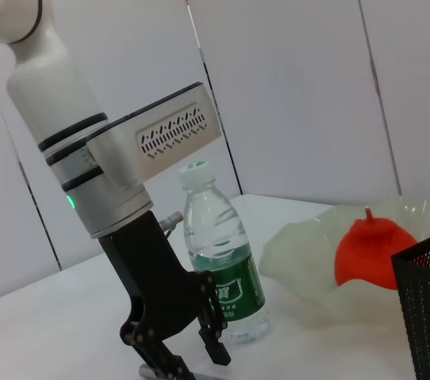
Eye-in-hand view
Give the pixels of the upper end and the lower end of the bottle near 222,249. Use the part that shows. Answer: 190,164 and 257,339
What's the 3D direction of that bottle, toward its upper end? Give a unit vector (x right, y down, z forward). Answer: (-0.35, -0.93, -0.08)
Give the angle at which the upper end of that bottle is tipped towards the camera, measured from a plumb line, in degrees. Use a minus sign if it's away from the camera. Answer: -8
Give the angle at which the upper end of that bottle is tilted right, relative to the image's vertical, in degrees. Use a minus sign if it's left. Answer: -21
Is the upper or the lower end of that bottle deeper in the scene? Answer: lower
